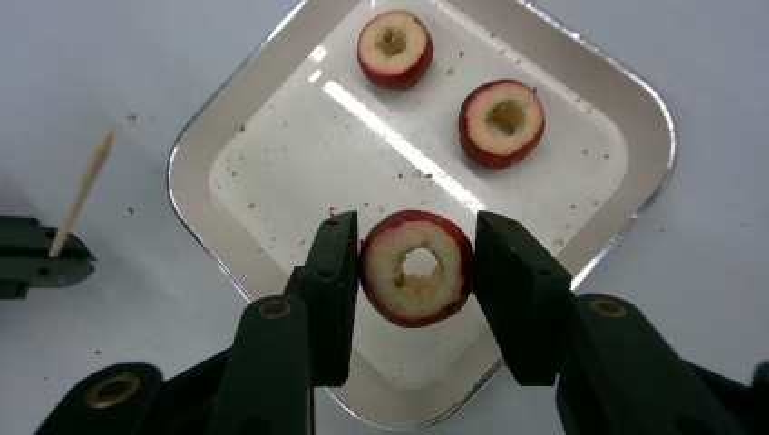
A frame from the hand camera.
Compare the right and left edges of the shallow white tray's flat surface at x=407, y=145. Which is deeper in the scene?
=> The left edge
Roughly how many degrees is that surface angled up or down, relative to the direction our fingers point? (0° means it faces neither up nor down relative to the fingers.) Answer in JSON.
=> {"direction": "up", "degrees": 28}
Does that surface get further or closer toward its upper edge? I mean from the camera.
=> Further
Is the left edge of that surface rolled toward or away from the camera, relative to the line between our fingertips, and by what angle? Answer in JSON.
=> {"direction": "away", "degrees": 11}
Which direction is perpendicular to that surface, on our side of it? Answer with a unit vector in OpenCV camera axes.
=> (-0.19, -0.16, -0.97)
